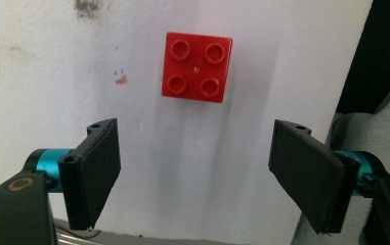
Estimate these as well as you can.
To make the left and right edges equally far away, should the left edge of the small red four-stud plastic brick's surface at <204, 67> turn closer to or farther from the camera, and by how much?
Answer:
Turn it farther from the camera by 4 degrees.
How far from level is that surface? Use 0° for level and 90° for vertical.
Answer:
4 degrees.
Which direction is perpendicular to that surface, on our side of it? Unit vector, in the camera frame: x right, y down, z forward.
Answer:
[0.03, 0.30, -0.95]
